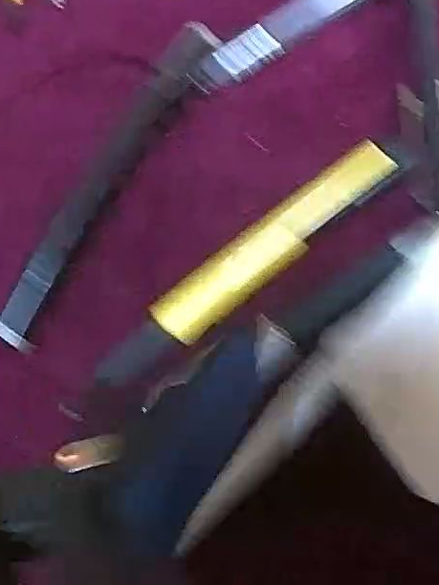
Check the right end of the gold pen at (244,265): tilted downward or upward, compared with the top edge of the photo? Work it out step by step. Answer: Ends: right (397,144); left (98,388)
Result: up
